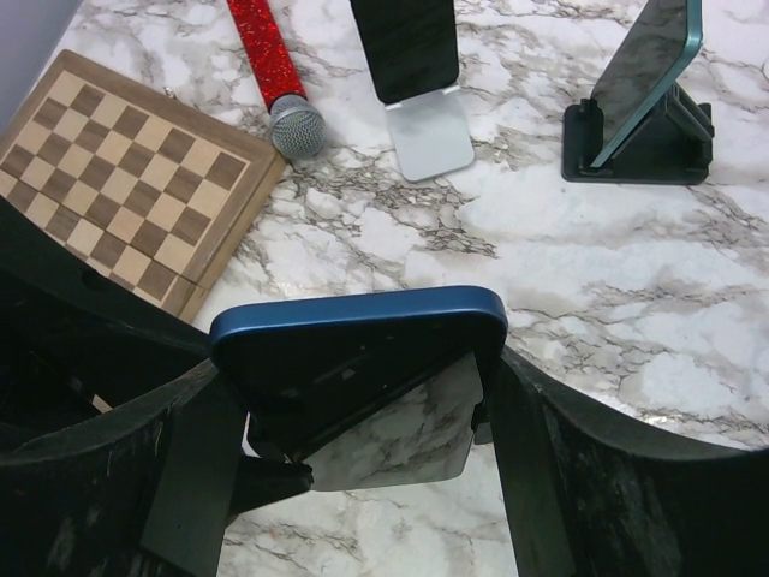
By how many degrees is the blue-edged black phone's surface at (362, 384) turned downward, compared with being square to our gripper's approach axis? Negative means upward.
2
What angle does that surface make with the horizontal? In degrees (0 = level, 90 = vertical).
65 degrees
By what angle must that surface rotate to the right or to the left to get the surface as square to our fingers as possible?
Turn it left by 6 degrees
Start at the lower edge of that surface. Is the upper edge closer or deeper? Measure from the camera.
Closer
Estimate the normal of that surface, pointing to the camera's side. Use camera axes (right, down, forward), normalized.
[0.10, 0.77, -0.62]
